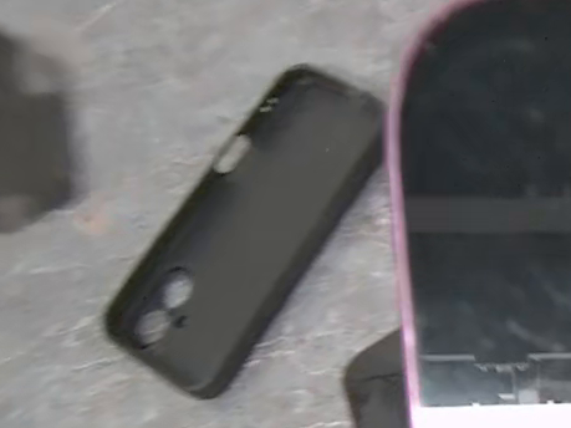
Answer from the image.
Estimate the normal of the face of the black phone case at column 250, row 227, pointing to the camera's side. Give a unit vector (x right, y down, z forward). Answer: [-0.63, -0.51, -0.58]
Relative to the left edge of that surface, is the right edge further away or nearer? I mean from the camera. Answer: nearer
